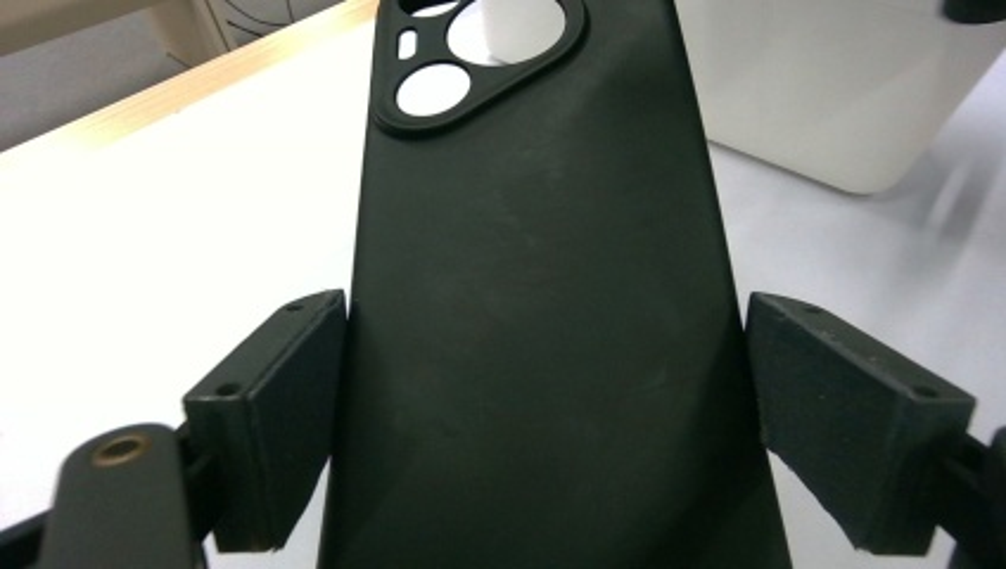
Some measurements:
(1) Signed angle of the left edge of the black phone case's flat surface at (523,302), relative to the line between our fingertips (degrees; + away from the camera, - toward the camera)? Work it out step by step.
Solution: Normal (right, down, forward): [-0.02, -0.34, -0.94]
Line between the fingertips: [1.00, 0.00, 0.00]
Result: 1
